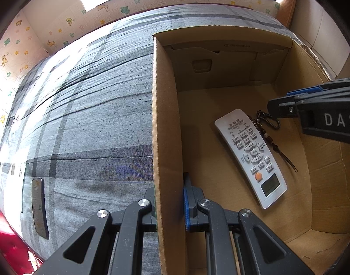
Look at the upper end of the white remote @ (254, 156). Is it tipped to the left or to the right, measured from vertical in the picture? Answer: left
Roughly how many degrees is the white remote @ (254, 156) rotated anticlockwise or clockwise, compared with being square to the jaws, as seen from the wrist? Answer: anticlockwise by 32 deg
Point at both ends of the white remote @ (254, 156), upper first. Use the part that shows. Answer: (226, 112) and (276, 202)
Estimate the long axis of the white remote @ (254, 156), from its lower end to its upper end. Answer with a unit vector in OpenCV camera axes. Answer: [-0.46, -0.83, 0.31]
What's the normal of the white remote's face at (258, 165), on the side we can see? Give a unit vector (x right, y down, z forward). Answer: [-0.12, -0.28, -0.95]
